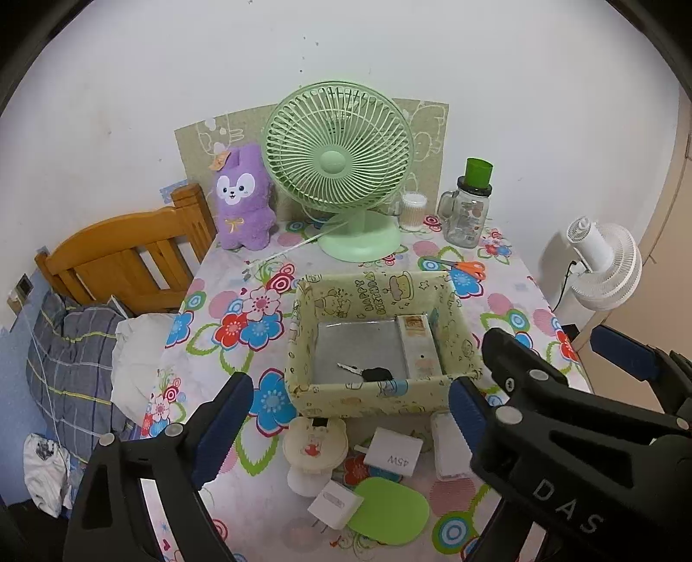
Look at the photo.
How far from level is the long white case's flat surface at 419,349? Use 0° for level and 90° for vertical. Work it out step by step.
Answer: Normal (right, down, forward): [-0.01, -0.71, -0.70]
Up: [-0.04, -0.72, -0.69]
Result: 2°
